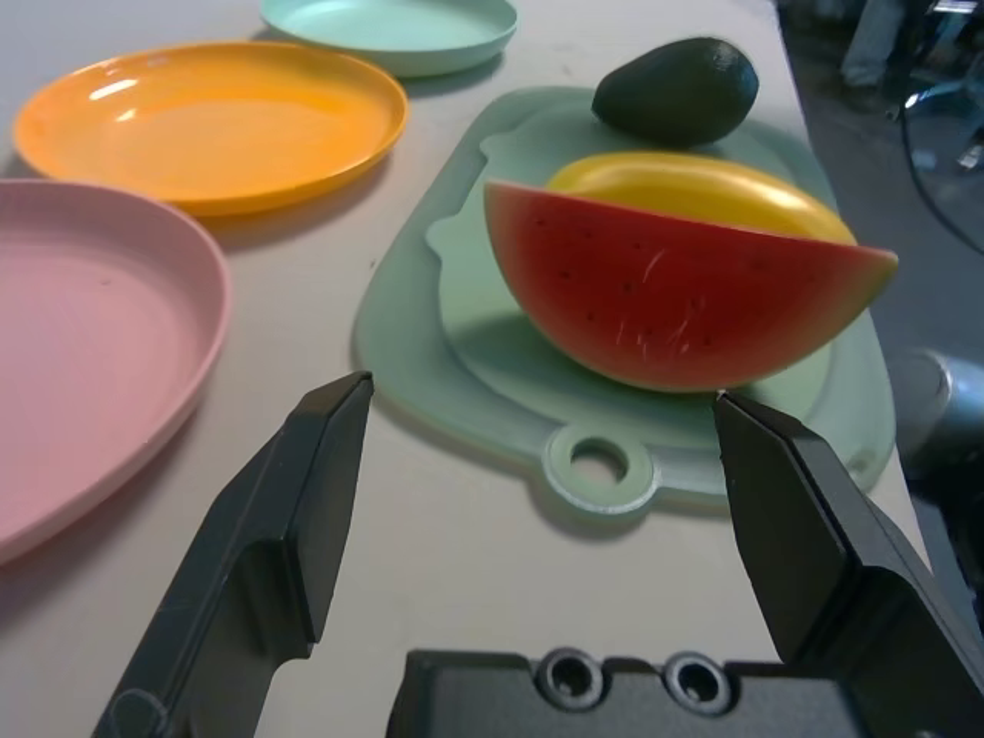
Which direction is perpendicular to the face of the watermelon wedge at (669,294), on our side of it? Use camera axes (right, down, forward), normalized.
x=-0.29, y=0.37, z=-0.88
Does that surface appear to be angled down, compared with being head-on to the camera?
yes
